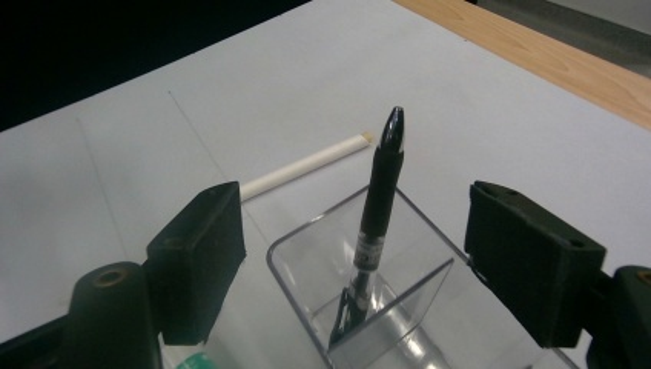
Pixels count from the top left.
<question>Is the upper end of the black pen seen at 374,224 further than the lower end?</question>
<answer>No</answer>
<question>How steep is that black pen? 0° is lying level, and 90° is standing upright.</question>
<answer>59 degrees</answer>
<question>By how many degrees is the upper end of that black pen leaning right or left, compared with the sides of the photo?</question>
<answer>13 degrees right</answer>
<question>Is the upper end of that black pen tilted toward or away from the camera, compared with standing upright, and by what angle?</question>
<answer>30 degrees away from the camera</answer>
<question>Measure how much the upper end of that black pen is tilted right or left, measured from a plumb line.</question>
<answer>11 degrees right</answer>
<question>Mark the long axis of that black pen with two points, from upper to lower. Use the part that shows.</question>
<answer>400,107 and 345,348</answer>
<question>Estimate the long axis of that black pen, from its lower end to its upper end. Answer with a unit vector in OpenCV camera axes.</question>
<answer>[0.13, -0.89, -0.43]</answer>
